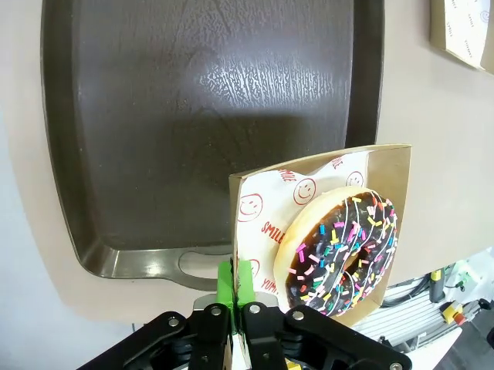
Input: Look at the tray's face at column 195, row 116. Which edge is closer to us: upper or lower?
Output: upper
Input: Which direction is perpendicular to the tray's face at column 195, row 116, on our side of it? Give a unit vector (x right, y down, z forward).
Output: [0.20, 0.37, -0.91]
